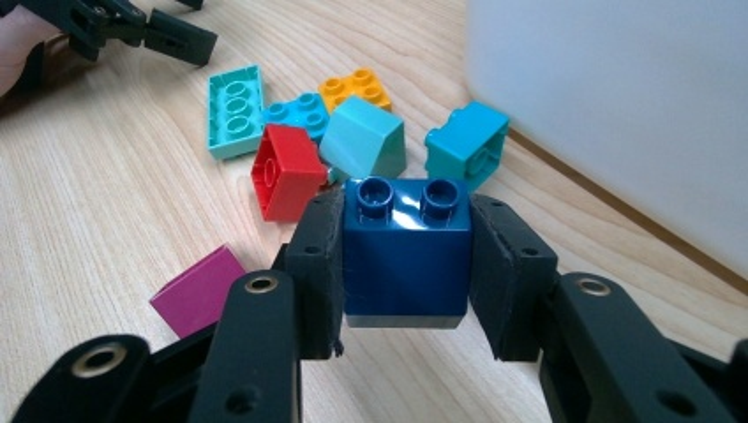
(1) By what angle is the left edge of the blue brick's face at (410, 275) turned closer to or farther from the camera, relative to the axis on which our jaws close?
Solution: 3 degrees farther from the camera
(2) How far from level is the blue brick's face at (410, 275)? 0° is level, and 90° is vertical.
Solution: 50 degrees
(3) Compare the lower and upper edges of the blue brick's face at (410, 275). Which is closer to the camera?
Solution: the upper edge
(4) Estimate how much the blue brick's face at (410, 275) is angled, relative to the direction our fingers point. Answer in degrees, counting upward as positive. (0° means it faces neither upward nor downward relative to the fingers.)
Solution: 2
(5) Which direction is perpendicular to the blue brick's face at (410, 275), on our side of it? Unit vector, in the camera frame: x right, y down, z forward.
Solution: (-0.04, 0.27, -0.96)
